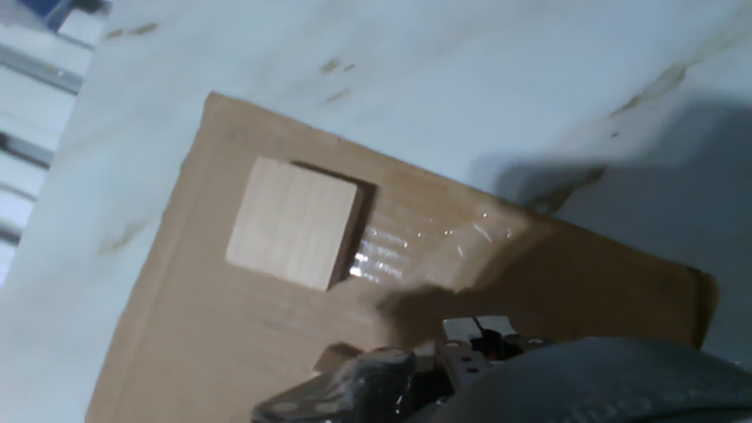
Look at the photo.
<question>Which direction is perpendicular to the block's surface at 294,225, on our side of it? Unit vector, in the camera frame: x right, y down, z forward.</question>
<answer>x=-0.04, y=-0.06, z=-1.00</answer>
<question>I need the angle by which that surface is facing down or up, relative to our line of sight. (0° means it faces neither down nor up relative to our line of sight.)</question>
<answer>2° up.</answer>
